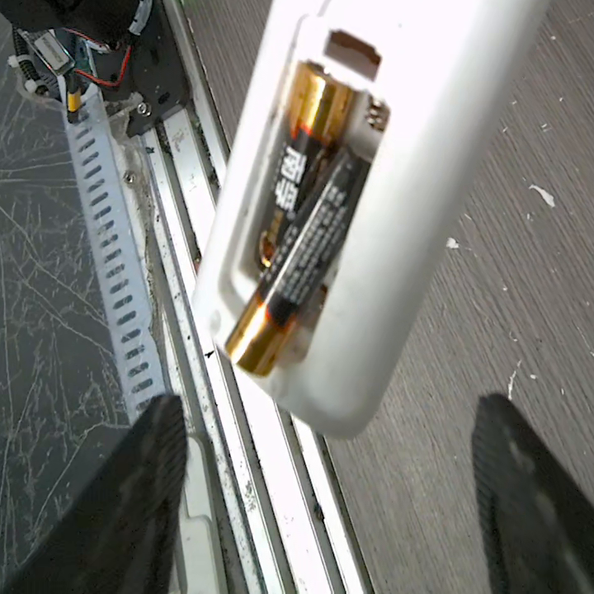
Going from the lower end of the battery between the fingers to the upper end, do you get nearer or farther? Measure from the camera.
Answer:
nearer
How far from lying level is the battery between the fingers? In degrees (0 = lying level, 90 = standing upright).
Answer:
6 deg
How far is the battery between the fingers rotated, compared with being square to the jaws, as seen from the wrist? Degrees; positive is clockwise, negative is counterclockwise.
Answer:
30
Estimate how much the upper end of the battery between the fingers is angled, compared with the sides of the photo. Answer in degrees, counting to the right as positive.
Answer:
27
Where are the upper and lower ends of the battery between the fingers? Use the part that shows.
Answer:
(355, 153) and (245, 370)
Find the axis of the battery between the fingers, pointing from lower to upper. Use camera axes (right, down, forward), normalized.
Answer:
x=0.45, y=-0.81, z=-0.38
